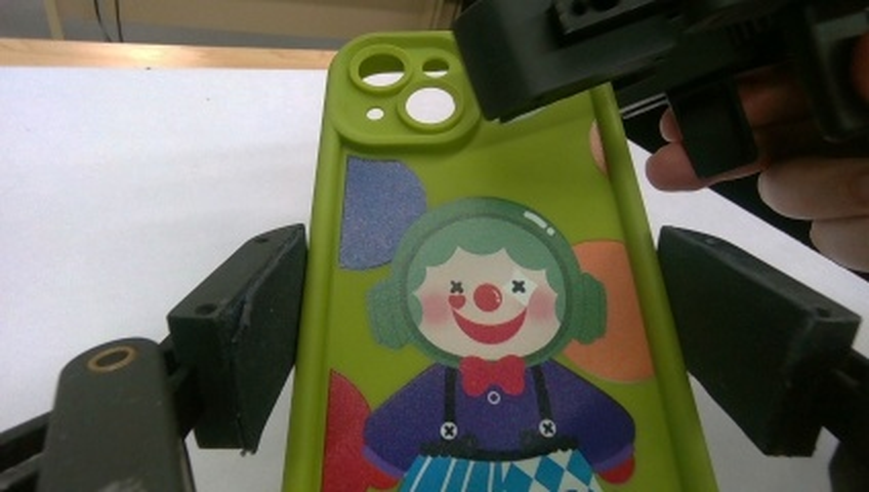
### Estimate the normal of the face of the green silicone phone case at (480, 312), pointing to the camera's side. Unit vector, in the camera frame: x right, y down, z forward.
x=0.00, y=-0.37, z=-0.93

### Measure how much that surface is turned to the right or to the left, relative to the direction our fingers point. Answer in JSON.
{"direction": "none", "degrees": 0}

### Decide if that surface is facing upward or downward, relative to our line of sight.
up

